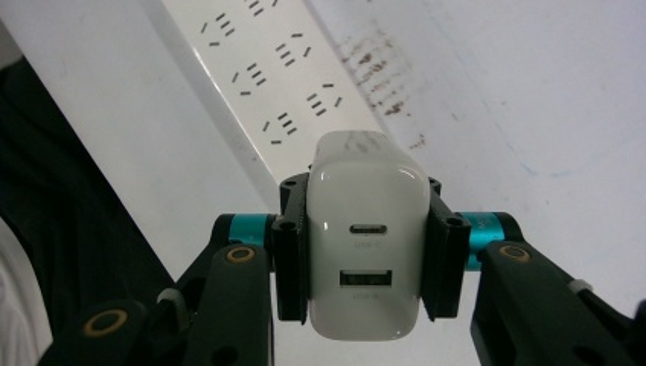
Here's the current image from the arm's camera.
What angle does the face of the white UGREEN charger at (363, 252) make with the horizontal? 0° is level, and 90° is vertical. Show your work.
Normal (right, down, forward): (-0.01, 0.25, -0.97)
Up: (-0.06, 0.10, -0.99)
Result: 9°
